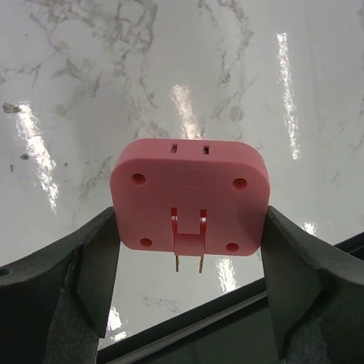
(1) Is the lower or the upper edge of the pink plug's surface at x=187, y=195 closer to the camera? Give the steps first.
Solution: Normal (right, down, forward): (-0.10, 0.56, -0.82)
Result: the upper edge
